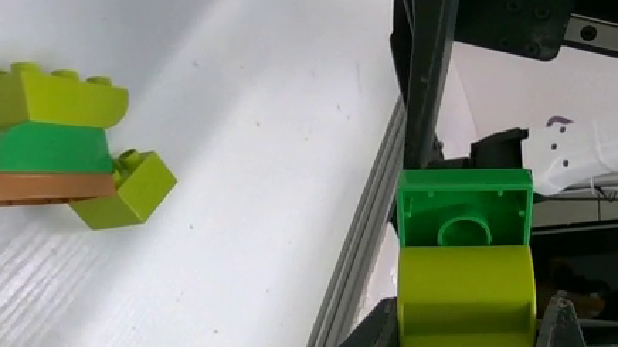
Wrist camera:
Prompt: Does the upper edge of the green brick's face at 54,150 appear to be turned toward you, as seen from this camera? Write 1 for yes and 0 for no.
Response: 0

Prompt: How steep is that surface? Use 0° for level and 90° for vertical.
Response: 1 degree

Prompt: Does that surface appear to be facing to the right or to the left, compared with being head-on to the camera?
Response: Right

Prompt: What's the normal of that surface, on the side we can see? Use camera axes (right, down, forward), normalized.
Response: x=0.84, y=-0.17, z=-0.52

